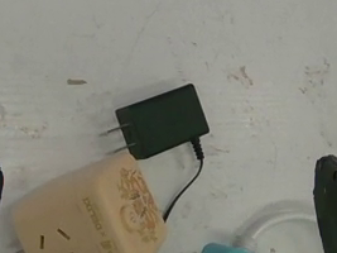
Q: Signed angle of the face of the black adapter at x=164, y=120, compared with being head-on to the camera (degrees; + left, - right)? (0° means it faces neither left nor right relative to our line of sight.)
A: -26
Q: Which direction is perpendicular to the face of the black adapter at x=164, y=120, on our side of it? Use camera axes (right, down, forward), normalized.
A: x=0.44, y=-0.08, z=-0.90
